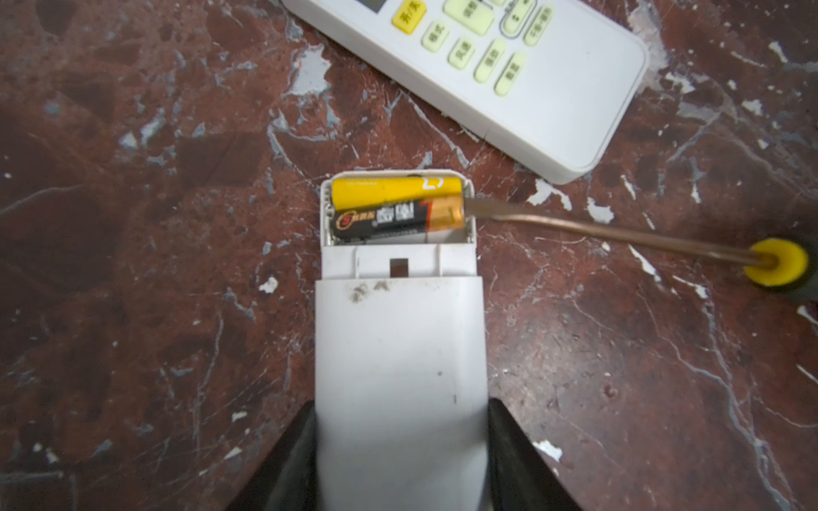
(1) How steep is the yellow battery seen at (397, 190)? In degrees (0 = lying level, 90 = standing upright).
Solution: 4°
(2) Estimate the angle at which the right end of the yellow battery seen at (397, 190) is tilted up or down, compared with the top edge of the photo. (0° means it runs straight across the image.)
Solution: 5° up
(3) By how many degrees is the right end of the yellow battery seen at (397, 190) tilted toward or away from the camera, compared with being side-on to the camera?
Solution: 3° toward the camera
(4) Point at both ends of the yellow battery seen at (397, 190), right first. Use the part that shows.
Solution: (462, 184) and (331, 196)
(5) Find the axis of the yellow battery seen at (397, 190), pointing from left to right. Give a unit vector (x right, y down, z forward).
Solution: [1.00, -0.08, -0.02]
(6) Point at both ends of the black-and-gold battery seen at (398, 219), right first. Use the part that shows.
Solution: (464, 210) and (332, 228)
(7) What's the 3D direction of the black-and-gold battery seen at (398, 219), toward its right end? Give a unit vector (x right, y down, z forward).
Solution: [0.99, -0.12, -0.08]
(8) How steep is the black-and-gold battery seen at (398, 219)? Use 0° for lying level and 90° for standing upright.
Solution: 8°
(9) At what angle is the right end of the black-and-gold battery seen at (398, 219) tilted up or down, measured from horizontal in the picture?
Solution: 8° up
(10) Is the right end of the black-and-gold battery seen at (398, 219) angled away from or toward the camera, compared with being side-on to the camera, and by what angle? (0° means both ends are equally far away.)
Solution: 6° toward the camera
